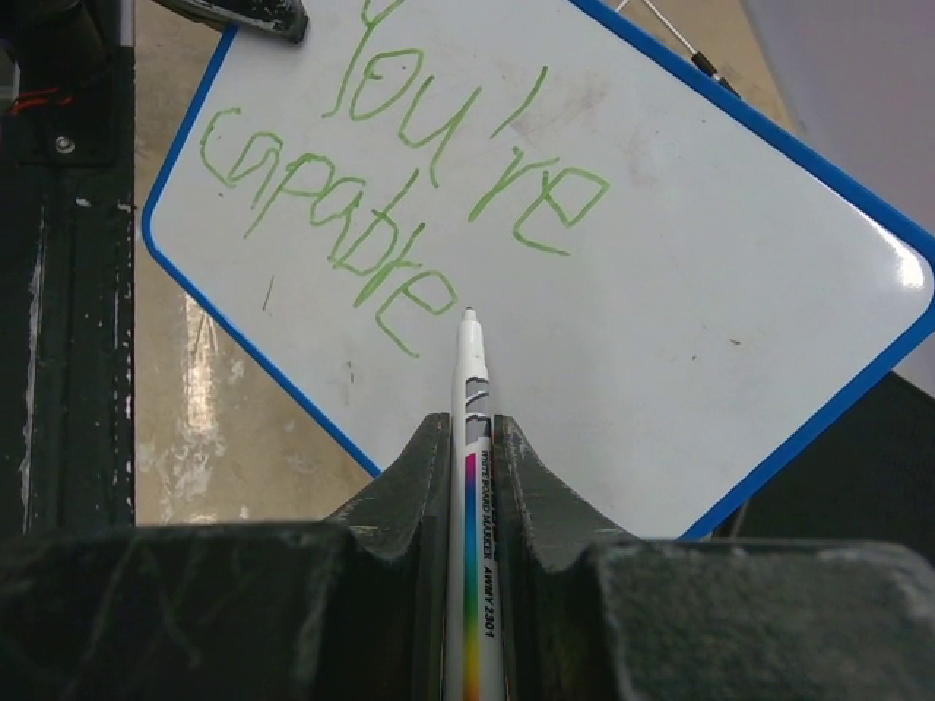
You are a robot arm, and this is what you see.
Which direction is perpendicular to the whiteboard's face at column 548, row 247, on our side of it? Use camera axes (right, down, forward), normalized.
(-0.34, 0.12, -0.93)

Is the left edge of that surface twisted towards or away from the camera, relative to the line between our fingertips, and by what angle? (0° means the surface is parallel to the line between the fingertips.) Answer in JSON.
{"direction": "away", "degrees": 19}

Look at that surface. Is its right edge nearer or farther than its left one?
Nearer

